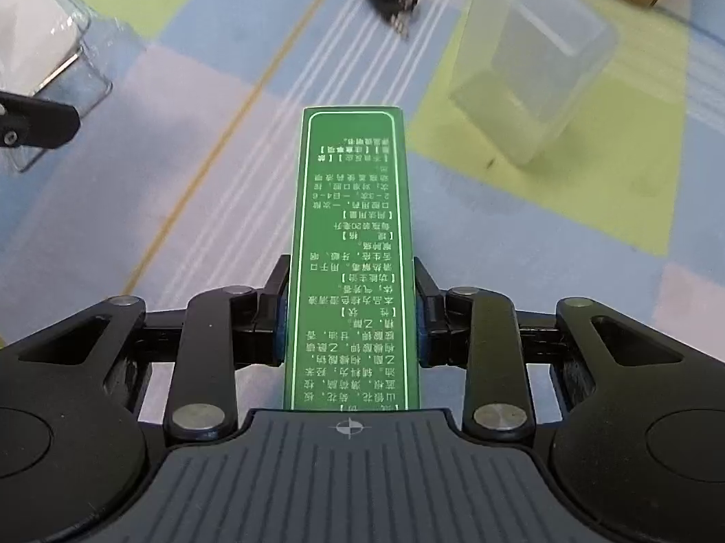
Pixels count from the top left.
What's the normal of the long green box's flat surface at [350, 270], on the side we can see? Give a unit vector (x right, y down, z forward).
(0.00, -0.41, -0.91)
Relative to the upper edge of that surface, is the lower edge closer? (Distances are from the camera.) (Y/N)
Y
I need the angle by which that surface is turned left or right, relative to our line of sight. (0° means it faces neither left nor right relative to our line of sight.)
left by 1°
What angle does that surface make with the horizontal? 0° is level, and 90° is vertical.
13°
